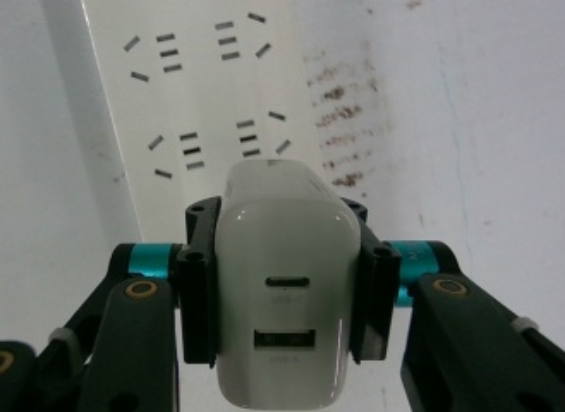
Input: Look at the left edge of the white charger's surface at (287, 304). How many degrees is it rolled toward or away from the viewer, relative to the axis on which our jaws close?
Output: 0°
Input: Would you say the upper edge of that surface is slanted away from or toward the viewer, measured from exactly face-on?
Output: Toward the viewer
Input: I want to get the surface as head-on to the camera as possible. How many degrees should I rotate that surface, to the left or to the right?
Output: Turn it to the left by 9°
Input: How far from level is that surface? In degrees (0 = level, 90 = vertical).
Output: 7°
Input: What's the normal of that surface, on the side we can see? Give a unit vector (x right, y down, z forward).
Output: (0.14, 0.24, -0.96)
